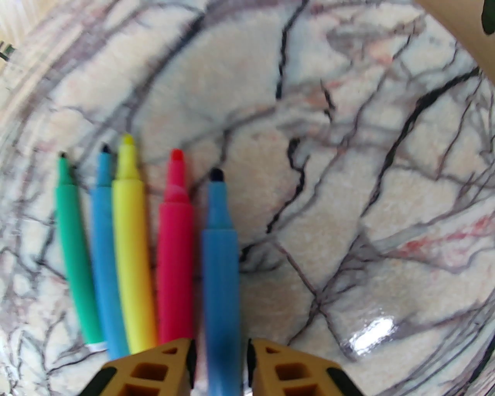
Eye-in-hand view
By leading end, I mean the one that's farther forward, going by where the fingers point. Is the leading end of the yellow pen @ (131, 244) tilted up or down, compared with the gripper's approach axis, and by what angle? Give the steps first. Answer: Ends: upper (128, 134); lower (146, 352)
Axis, lower to upper (right, down, forward): (-0.13, -0.97, 0.19)
Fingers: (-0.08, -0.45, 0.89)
Result: 52° up.
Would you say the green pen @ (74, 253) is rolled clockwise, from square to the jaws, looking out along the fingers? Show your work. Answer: Ends: upper (65, 152); lower (98, 350)
Axis, lower to upper (right, down, forward): (-0.29, -0.93, 0.22)
Fingers: (-0.08, -0.45, 0.89)
Result: No.
